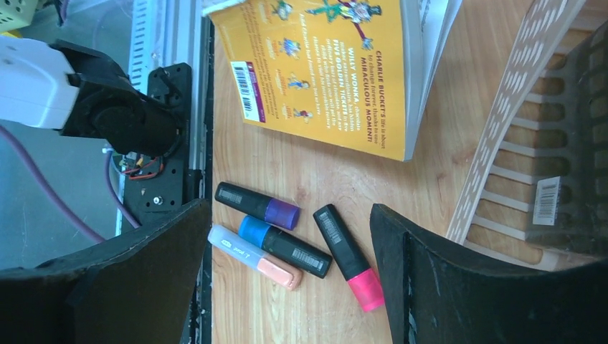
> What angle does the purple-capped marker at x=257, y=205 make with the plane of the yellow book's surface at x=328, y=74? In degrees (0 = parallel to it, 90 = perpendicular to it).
14 degrees
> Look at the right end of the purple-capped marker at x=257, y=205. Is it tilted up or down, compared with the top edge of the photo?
down
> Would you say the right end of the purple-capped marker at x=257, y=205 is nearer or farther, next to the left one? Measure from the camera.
nearer
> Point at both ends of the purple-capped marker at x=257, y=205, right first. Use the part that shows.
x=297, y=221 and x=216, y=189
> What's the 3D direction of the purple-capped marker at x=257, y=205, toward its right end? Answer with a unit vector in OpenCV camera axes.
[0.88, 0.28, -0.39]
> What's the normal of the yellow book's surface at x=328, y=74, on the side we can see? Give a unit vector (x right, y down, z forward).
[-0.67, 0.49, -0.56]
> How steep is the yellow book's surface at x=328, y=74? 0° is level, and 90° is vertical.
48 degrees
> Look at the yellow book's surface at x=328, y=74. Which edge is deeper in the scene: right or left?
left
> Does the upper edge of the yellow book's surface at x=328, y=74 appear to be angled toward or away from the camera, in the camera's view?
toward
